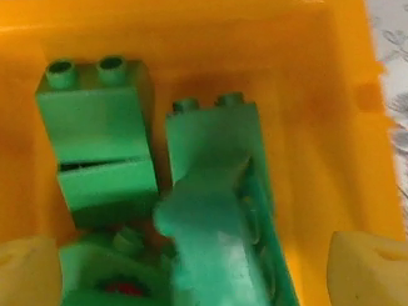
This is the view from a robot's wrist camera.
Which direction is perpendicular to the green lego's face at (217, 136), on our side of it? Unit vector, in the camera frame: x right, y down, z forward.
(0.02, -0.05, -1.00)

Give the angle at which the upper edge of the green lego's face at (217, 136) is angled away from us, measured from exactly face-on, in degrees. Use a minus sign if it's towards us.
5

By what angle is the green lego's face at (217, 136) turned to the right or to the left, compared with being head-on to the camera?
3° right

